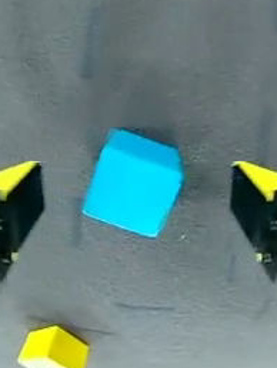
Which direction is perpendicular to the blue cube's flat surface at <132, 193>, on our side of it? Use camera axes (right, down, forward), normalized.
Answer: x=-0.03, y=0.39, z=-0.92
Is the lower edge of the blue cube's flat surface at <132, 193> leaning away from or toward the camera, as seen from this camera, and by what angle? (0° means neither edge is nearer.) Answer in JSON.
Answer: {"direction": "away", "degrees": 25}
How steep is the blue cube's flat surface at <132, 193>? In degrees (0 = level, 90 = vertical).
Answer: 2 degrees.
